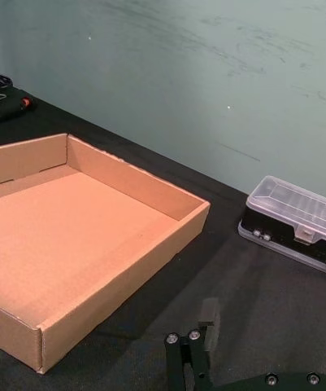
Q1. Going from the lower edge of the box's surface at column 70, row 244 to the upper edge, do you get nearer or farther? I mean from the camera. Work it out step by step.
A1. Normal (right, down, forward): (0.17, -0.84, -0.51)
Result: farther

